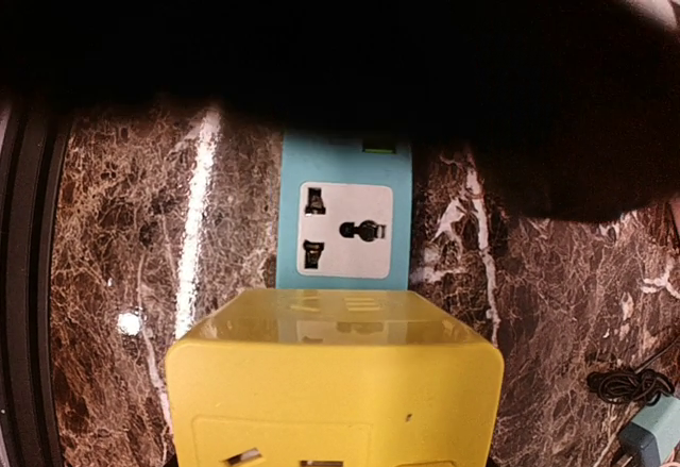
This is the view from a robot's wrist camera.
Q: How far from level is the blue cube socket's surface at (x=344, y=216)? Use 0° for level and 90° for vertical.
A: 1 degree
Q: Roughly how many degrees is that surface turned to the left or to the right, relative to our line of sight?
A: right by 2 degrees
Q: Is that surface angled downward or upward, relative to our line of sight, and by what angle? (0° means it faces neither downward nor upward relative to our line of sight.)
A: up by 4 degrees
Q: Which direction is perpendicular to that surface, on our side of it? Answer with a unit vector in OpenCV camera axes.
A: x=0.02, y=-0.03, z=-1.00
